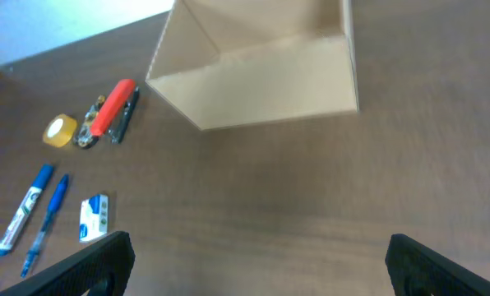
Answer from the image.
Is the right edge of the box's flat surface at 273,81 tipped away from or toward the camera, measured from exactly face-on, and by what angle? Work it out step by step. Normal (right, down, forward): [-0.12, 0.89, -0.43]
Result: 6° toward.
